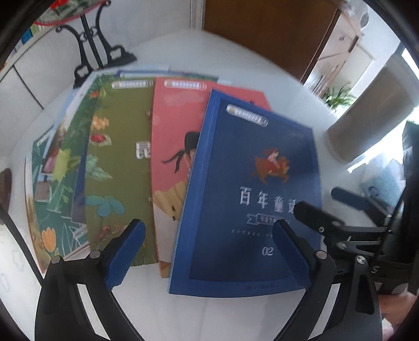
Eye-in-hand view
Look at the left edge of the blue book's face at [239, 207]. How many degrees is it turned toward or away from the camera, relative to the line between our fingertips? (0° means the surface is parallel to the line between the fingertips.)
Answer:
10° toward the camera
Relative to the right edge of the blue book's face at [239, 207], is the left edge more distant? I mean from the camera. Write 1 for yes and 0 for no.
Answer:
0
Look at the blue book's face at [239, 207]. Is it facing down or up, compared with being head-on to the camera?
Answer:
up
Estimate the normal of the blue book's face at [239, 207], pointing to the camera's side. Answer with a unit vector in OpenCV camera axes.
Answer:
x=0.20, y=-0.38, z=-0.90
